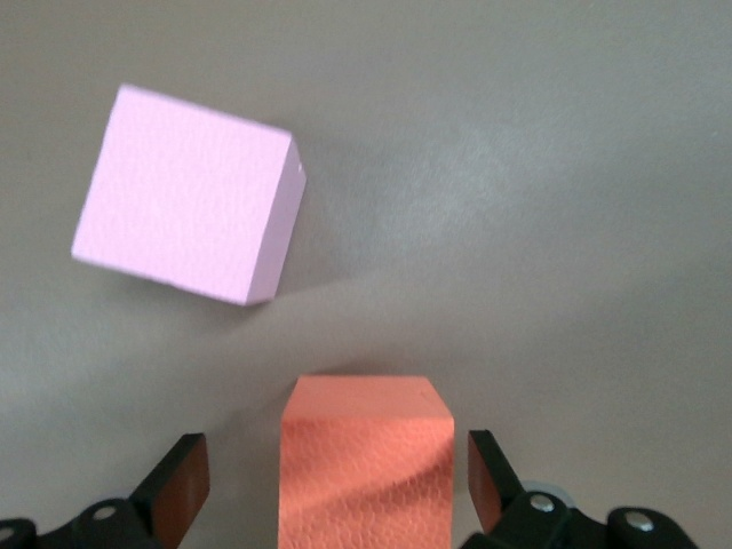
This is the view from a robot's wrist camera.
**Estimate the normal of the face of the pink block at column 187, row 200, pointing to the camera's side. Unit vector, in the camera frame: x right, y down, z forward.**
[0.01, -0.04, -1.00]

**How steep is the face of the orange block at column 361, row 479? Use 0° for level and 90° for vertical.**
1 deg.

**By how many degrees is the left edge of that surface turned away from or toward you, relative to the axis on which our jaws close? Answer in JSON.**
{"direction": "toward", "degrees": 2}

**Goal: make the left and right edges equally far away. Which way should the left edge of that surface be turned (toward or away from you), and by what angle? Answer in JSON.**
{"turn": "away", "degrees": 2}

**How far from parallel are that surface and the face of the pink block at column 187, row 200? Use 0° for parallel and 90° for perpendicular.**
1 deg.

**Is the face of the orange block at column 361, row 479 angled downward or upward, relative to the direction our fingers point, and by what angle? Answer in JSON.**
{"direction": "up", "degrees": 9}

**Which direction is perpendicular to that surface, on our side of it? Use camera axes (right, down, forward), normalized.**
[0.04, -0.04, -1.00]

